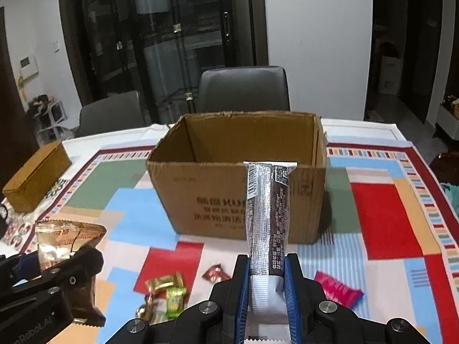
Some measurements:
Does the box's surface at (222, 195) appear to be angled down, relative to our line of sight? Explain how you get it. Normal (right, down, forward): x=-0.25, y=0.62, z=-0.75
Result: yes
